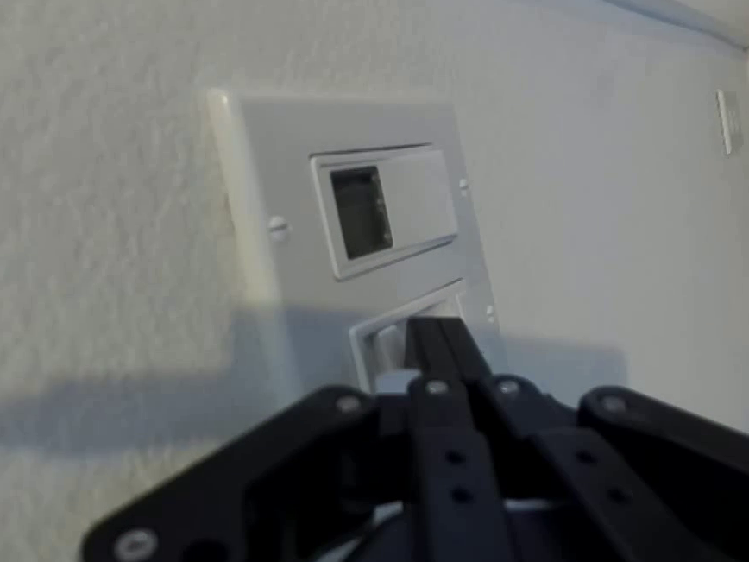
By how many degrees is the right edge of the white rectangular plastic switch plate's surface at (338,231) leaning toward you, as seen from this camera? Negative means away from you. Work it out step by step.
Normal (right, down, forward): [0.79, -0.10, -0.60]
Result: -50

